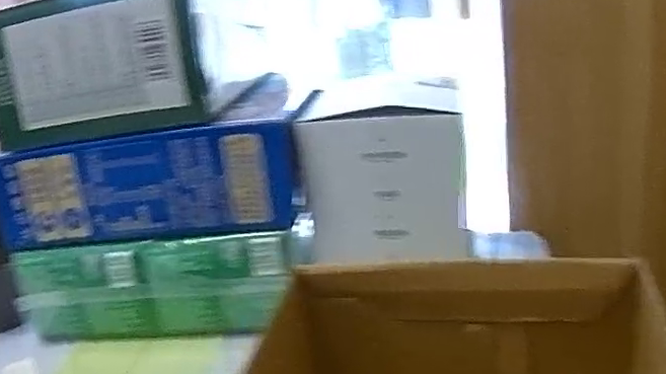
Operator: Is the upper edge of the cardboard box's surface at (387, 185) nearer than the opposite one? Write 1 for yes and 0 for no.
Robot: 1
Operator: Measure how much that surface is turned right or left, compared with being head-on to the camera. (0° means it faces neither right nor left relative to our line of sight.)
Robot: left by 1 degree
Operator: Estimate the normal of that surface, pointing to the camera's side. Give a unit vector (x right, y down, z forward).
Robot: x=-0.08, y=0.32, z=-0.94
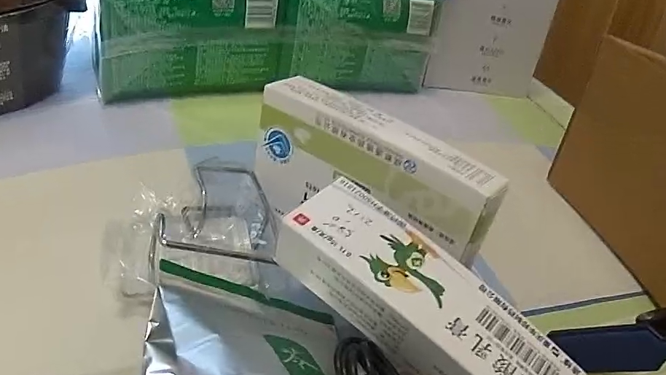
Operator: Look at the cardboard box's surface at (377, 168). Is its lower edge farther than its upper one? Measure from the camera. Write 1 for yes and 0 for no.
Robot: 1
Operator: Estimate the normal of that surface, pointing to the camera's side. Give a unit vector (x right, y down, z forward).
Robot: x=-0.55, y=0.32, z=-0.77
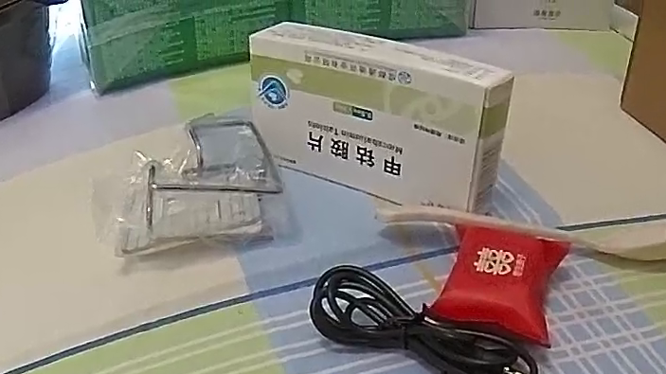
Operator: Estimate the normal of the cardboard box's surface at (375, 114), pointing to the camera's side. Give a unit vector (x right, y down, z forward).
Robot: x=-0.60, y=0.40, z=-0.70
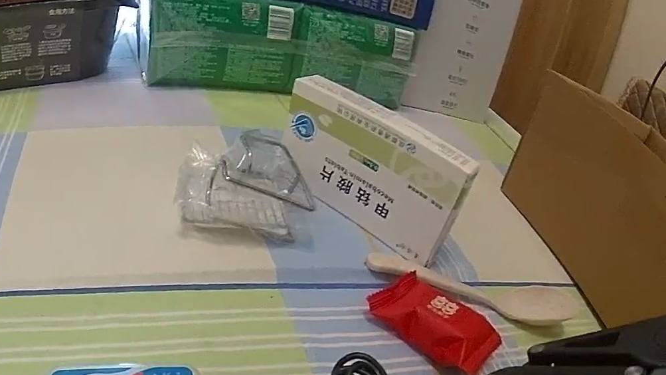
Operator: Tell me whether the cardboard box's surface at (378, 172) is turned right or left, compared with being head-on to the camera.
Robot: left
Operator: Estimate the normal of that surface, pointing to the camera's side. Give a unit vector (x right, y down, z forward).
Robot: x=-0.52, y=0.25, z=-0.82
